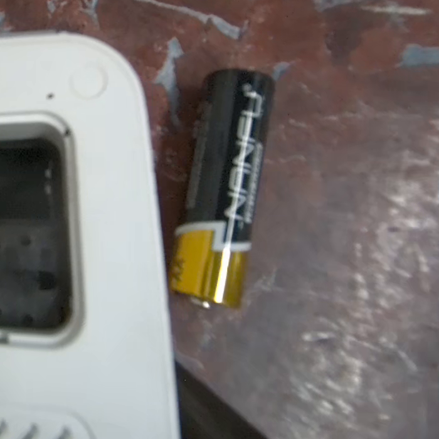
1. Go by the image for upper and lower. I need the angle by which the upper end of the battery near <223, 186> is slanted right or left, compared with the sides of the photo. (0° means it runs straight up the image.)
9 degrees right
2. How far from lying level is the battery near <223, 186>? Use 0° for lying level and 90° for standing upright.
1 degree
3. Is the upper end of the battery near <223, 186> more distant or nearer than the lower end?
more distant
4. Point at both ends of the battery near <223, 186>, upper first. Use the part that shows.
<241, 69> and <204, 303>
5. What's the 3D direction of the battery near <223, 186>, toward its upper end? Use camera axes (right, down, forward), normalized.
[0.19, -0.98, 0.11]
